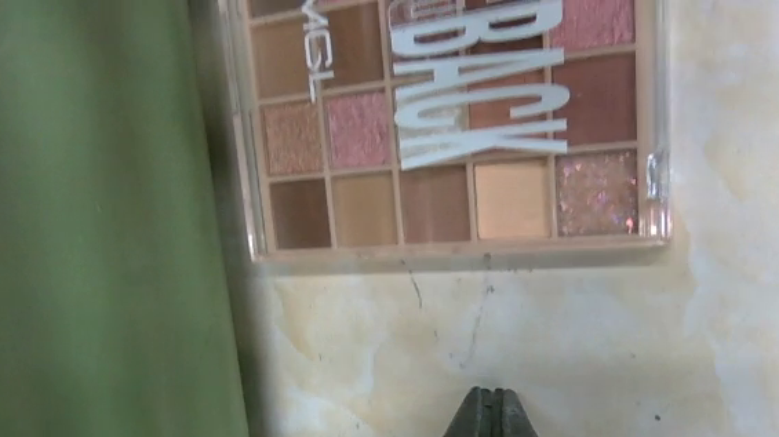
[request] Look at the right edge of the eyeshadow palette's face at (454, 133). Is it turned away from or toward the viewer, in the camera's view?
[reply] toward
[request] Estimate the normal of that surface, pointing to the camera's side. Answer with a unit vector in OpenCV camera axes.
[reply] x=-0.49, y=0.03, z=-0.87
